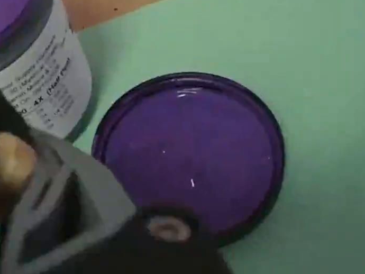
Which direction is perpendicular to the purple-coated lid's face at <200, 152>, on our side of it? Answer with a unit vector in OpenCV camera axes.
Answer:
[-0.12, -0.48, -0.87]
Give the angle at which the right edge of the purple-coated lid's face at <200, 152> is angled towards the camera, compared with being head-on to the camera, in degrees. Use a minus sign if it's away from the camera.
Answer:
6
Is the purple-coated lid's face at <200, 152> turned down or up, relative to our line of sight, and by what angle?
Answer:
28 deg up.
